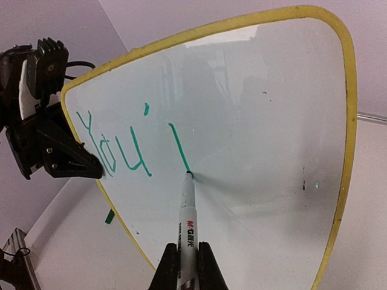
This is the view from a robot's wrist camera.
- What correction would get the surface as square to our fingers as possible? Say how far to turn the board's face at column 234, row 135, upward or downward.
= turn it up by 4°
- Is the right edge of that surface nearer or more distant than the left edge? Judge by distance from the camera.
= nearer
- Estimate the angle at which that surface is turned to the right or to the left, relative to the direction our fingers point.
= left by 24°
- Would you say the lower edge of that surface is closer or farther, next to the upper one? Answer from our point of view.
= farther
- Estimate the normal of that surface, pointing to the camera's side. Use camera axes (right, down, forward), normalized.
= (-0.39, 0.47, -0.80)
